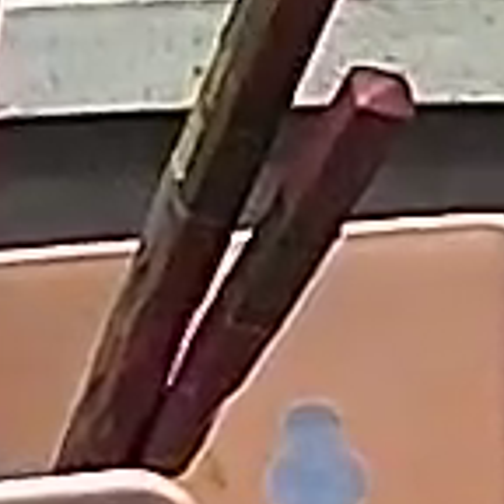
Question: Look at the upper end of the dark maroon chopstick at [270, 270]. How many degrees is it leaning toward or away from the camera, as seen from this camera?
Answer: 45° toward.

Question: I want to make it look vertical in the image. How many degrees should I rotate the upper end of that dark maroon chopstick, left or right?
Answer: Turn it 31° left.

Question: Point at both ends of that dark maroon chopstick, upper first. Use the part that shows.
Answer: [393, 70] and [150, 472]

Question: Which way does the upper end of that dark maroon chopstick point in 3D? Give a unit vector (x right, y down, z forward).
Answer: x=0.36, y=-0.62, z=-0.70

